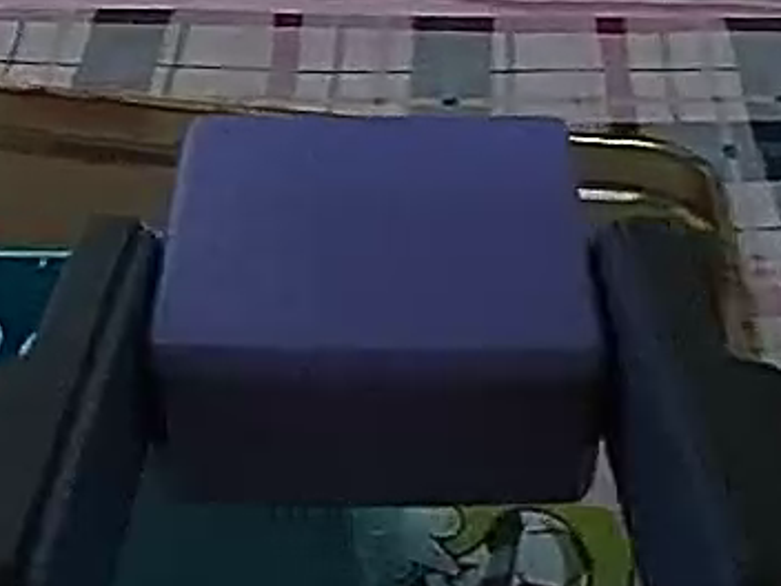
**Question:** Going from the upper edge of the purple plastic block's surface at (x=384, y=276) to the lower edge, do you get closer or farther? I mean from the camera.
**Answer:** Closer

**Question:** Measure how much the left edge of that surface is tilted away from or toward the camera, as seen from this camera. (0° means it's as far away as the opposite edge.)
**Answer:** Away from the camera by 3°

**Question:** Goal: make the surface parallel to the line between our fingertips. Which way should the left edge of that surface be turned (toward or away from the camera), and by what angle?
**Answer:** Turn it toward the camera by 3°

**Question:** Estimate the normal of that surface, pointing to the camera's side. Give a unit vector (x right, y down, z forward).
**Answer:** x=-0.04, y=-0.62, z=-0.78

